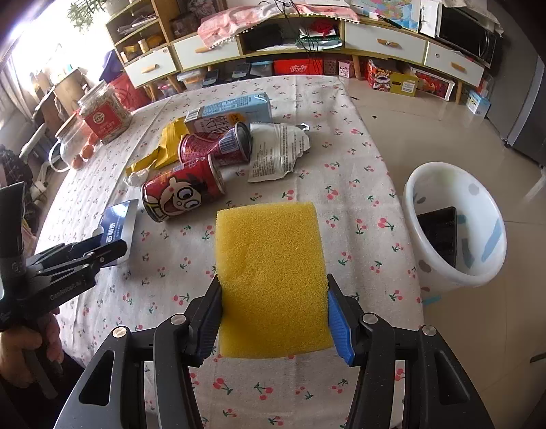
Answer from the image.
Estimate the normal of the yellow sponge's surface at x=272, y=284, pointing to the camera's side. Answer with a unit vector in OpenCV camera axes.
[-0.06, -0.38, -0.92]
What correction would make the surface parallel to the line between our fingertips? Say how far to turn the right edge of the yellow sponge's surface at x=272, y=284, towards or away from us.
Turn it 3° away from us
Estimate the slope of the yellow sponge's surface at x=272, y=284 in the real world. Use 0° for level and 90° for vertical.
9°
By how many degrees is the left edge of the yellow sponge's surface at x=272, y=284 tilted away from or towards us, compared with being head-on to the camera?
3° away
